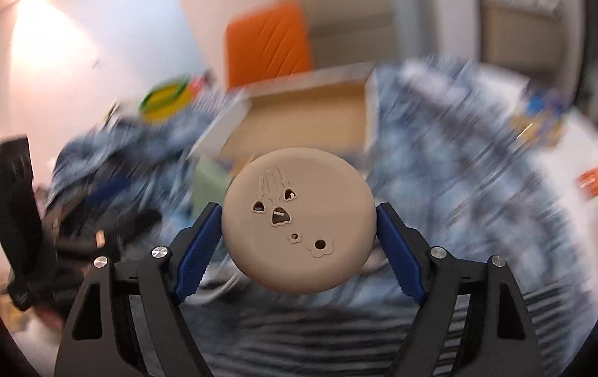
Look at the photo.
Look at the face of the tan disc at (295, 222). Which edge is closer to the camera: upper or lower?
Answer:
lower
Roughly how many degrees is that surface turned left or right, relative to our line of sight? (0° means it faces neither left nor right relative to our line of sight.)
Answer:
left by 4 deg
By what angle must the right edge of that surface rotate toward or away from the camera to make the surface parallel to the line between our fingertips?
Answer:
turn it away from the camera by 3 deg
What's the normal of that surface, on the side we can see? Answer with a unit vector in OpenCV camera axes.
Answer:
x=-0.05, y=-0.38, z=-0.92
